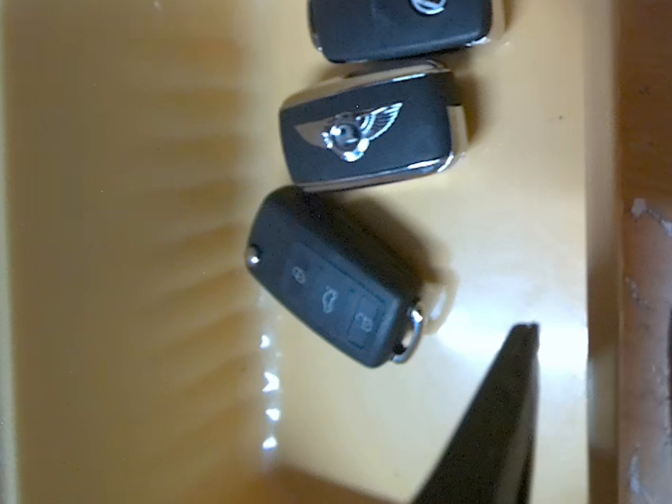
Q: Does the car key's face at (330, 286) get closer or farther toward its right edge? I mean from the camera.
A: closer
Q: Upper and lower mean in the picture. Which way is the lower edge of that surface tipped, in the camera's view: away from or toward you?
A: away from me
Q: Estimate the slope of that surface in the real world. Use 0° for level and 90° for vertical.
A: 9°
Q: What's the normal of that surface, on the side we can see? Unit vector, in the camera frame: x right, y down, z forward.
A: (-0.57, 0.20, -0.79)
